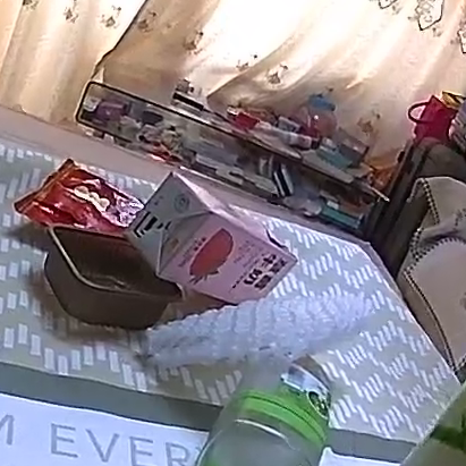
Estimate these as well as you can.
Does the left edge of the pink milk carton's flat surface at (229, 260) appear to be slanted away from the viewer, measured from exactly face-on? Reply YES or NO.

NO

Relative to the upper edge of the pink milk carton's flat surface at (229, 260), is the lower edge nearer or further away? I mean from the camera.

Further away.

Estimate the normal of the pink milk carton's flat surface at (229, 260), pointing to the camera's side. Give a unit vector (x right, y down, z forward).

(0.63, 0.54, -0.55)

